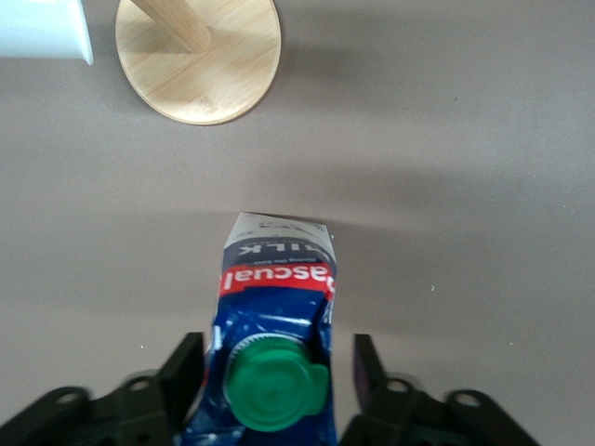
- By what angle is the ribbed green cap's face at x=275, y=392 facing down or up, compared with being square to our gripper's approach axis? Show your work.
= Normal (right, down, forward): [0.12, 0.10, -0.99]
Fingers: [0.01, -0.08, 1.00]
Result: 2° down
